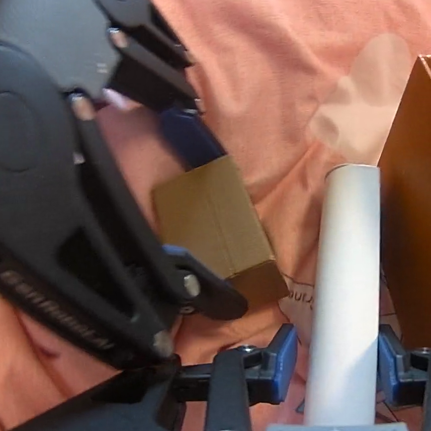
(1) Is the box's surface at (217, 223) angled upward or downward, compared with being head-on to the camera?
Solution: upward
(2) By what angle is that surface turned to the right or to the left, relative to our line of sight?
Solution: to the left by 16°
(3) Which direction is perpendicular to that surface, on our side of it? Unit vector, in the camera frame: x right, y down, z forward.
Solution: [-0.25, -0.43, -0.87]
